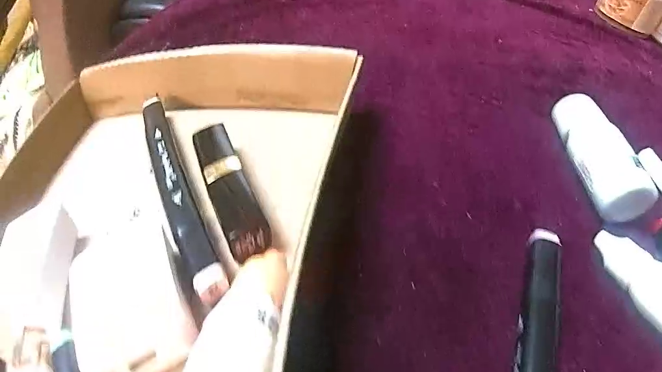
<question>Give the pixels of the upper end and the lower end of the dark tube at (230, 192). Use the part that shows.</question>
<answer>(205, 127) and (260, 256)</answer>
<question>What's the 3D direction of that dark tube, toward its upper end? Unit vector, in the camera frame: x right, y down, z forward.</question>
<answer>[-0.46, -0.66, 0.59]</answer>
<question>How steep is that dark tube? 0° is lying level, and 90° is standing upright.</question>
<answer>2°</answer>
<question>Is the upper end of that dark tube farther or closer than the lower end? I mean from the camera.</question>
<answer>farther</answer>
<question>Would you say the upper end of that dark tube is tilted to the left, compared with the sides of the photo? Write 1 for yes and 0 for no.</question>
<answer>1</answer>
